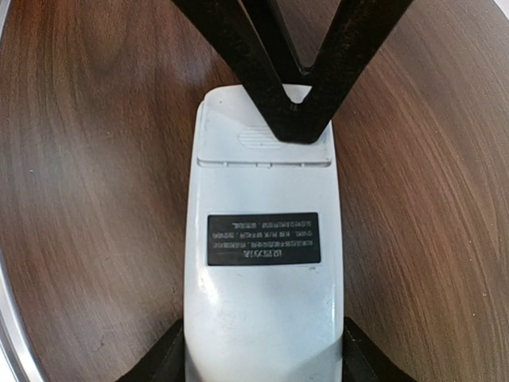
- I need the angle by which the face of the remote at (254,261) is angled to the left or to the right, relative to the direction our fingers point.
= 3 degrees right.
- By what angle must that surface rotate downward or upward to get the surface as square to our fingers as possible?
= Turn it 38 degrees down.
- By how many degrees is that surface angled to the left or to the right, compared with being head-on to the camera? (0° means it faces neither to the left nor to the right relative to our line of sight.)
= 1 degree right.
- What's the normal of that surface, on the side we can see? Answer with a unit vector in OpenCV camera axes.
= x=0.01, y=-0.25, z=-0.97
